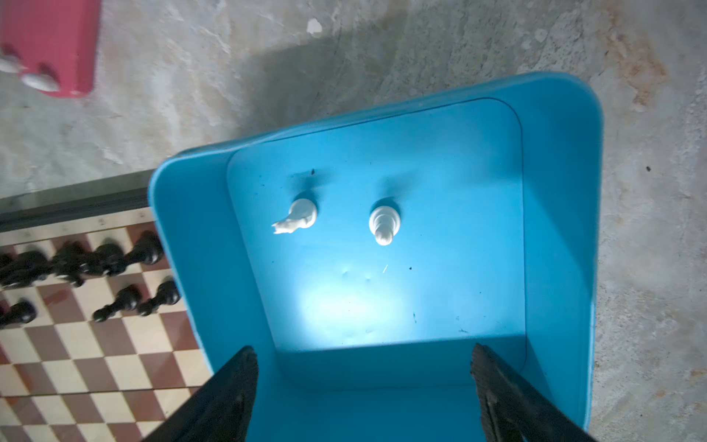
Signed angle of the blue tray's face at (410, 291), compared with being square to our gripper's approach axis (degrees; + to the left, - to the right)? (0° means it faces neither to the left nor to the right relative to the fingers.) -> 6
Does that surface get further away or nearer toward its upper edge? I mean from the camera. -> Nearer.
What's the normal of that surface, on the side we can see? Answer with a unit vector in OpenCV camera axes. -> (-0.13, 0.27, -0.95)
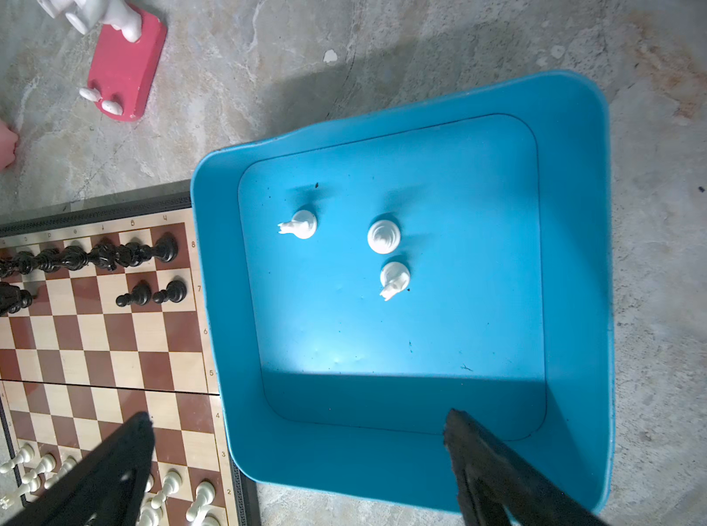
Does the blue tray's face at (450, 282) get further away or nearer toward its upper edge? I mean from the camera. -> Nearer.
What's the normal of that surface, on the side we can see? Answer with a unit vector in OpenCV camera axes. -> (-0.11, 0.15, -0.98)
